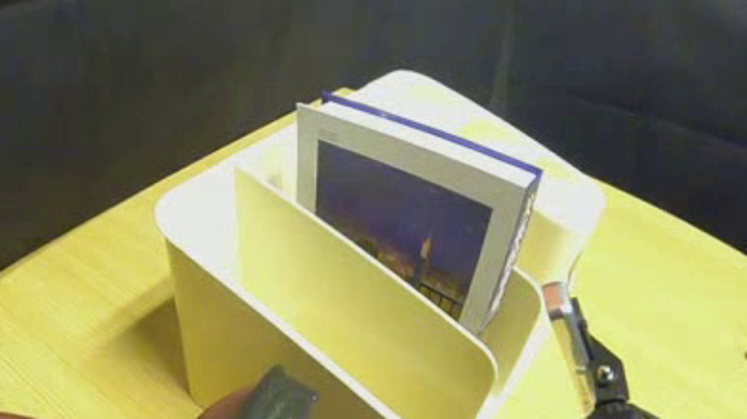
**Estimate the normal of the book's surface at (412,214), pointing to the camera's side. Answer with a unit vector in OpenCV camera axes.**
[-0.55, 0.41, -0.73]

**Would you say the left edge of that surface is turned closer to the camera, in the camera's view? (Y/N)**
N

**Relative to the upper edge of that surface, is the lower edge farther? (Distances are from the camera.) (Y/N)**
Y

